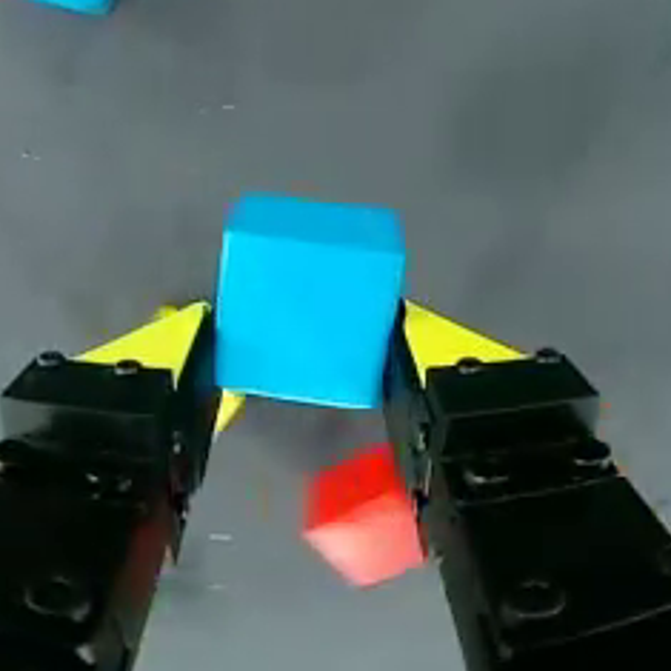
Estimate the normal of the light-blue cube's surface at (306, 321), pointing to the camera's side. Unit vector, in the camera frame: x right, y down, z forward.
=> x=0.01, y=0.36, z=-0.93
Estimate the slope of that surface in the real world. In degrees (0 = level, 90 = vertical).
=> 1°
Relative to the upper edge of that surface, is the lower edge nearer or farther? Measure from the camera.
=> Farther
